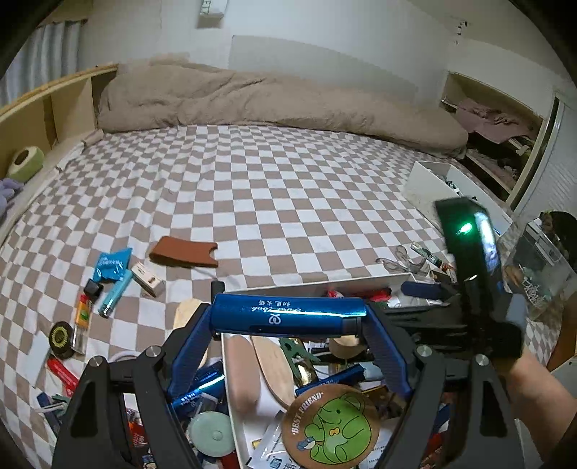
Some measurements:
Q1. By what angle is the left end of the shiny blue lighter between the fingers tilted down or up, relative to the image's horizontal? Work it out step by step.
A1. Ends: left (209, 311); right (366, 318)
Result: up by 2°

